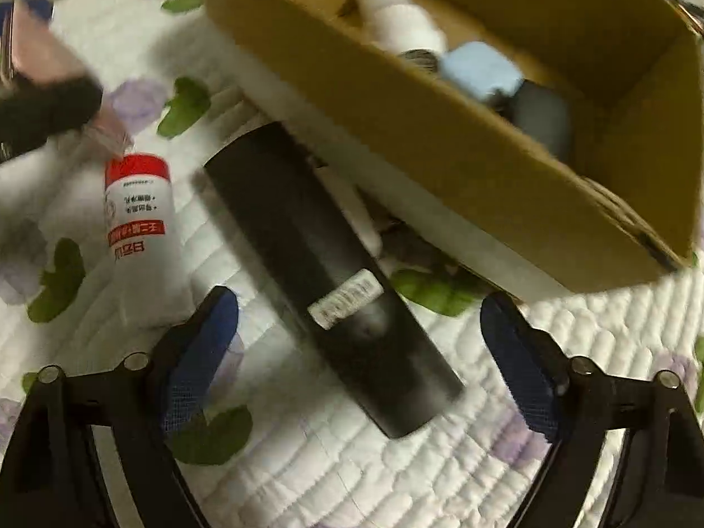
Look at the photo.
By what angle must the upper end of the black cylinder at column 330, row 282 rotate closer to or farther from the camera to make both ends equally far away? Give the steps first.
Ends: upper column 241, row 135; lower column 429, row 420
Axis, lower to upper (right, down, forward): x=-0.55, y=-0.84, z=0.02
Result: 0 degrees
